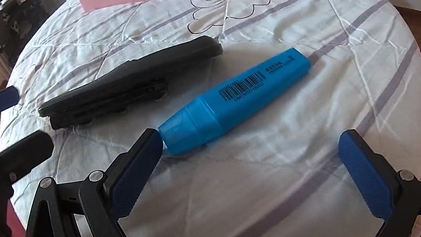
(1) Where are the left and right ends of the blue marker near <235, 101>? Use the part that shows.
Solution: <164, 144> and <305, 56>
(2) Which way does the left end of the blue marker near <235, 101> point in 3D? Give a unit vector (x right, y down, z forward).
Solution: (-0.84, 0.52, -0.13)
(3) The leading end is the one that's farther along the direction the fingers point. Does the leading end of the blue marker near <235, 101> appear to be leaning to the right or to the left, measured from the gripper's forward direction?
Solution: to the right
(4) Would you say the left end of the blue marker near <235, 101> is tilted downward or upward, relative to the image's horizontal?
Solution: downward
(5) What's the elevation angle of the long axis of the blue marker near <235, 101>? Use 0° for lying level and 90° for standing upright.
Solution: 1 deg
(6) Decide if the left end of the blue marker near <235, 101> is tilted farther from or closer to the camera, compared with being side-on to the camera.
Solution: closer to the camera
